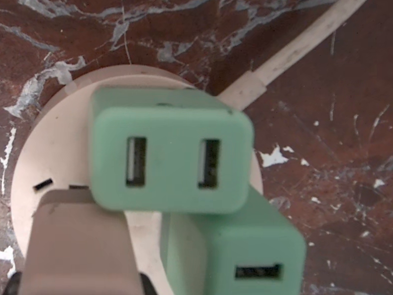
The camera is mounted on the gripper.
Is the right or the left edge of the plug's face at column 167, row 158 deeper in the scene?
the right edge
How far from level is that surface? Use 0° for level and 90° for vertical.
1 degree
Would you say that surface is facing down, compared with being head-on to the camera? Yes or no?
yes
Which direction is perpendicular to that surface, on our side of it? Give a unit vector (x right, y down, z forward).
[0.29, 0.30, -0.91]
